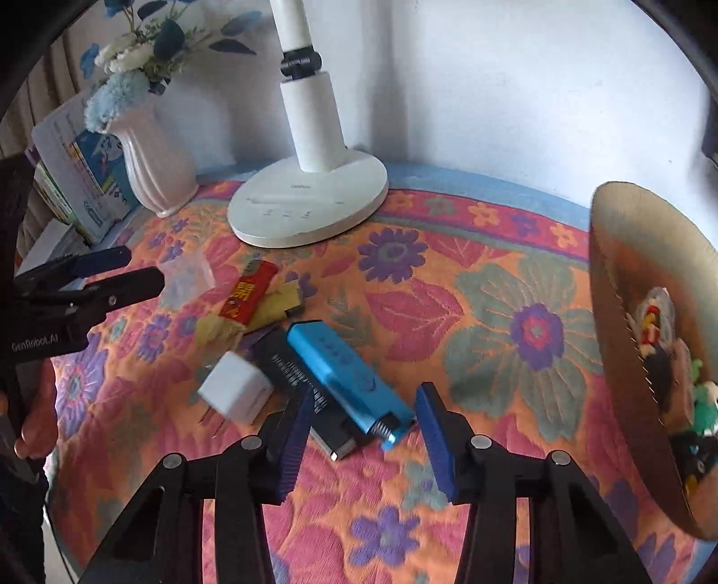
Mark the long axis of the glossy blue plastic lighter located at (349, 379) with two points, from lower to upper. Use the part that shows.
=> (402, 437) and (297, 319)
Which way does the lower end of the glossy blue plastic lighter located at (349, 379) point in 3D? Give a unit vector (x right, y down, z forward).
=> x=0.63, y=0.57, z=-0.53
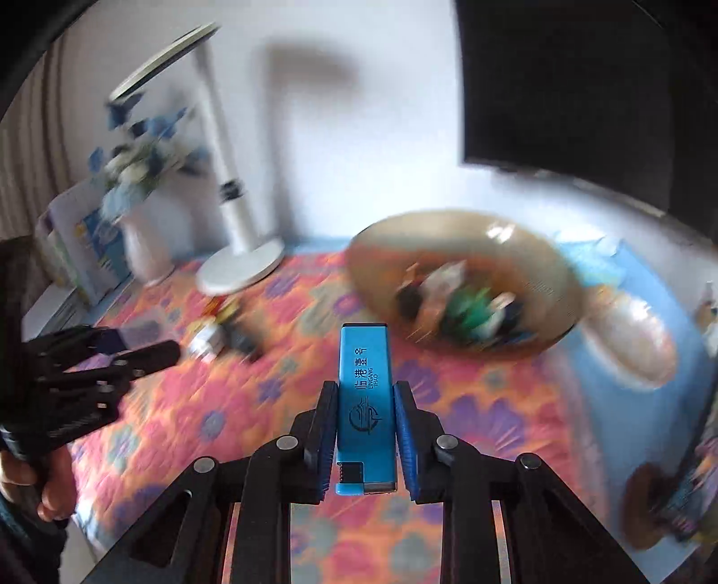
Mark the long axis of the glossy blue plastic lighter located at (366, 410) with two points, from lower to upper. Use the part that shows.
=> (367, 496) and (364, 323)
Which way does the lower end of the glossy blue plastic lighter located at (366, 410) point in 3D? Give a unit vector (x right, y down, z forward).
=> x=0.00, y=0.79, z=-0.62
